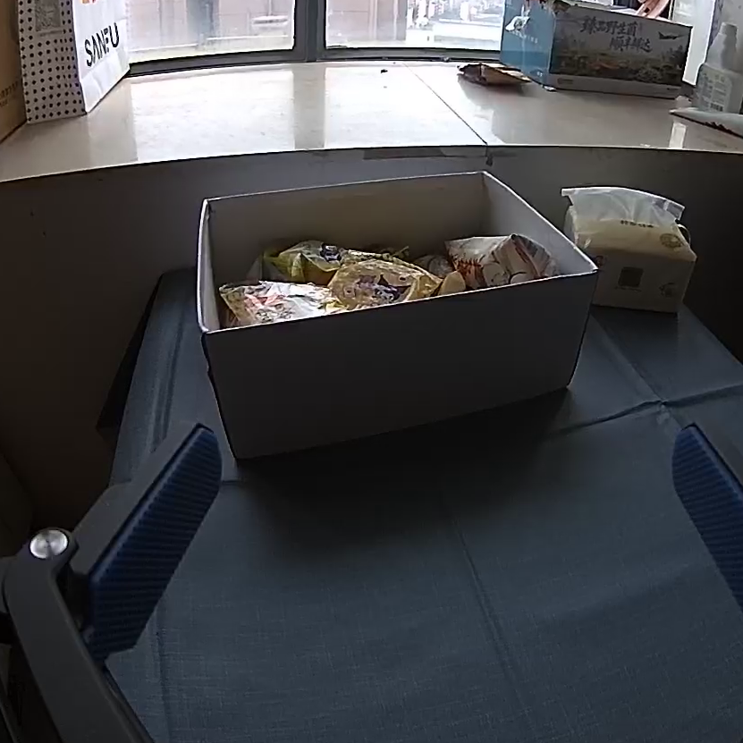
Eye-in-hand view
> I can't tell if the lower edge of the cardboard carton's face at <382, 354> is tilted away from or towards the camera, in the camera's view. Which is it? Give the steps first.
Normal (right, down, forward): x=0.27, y=0.63, z=-0.73
Result: away
